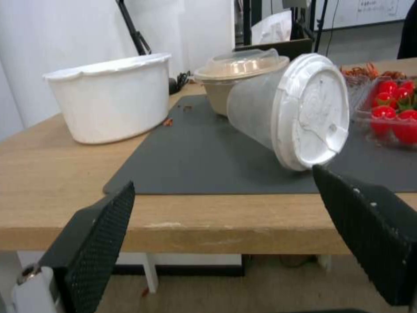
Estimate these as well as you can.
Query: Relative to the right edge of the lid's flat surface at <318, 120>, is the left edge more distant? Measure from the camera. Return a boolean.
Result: false
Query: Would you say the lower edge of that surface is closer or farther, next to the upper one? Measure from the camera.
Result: farther
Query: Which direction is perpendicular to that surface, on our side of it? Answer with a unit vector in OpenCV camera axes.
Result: [0.36, 0.21, -0.91]
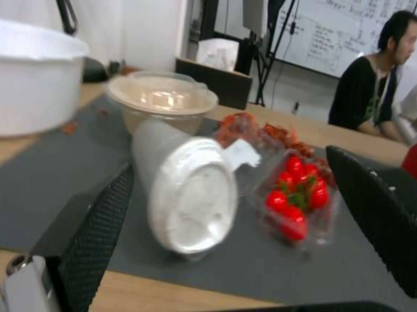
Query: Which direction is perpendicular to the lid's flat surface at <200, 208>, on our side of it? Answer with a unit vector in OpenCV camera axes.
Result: [0.51, 0.32, -0.80]
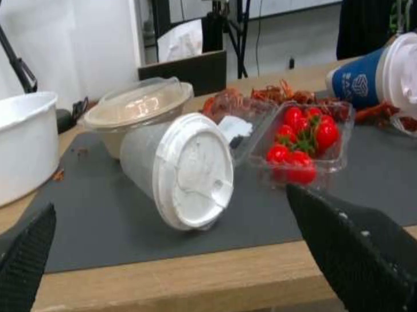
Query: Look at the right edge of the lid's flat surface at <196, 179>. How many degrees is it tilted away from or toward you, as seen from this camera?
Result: away by 39 degrees
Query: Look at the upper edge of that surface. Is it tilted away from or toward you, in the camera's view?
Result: toward
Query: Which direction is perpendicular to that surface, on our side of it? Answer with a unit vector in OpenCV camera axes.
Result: [0.65, 0.13, -0.75]
